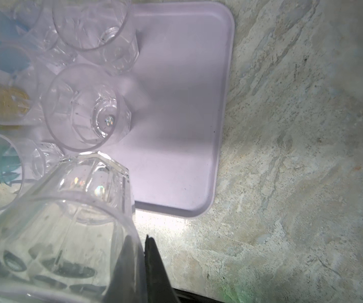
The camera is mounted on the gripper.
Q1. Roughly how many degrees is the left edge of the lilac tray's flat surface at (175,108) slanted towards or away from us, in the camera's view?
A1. 1 deg towards.

